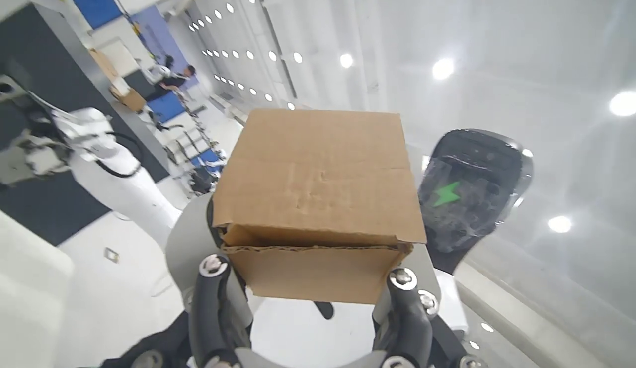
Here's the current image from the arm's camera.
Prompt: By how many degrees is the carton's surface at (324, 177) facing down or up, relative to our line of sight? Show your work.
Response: Normal (right, down, forward): (0.05, -0.71, -0.70)
Result: 47 degrees up

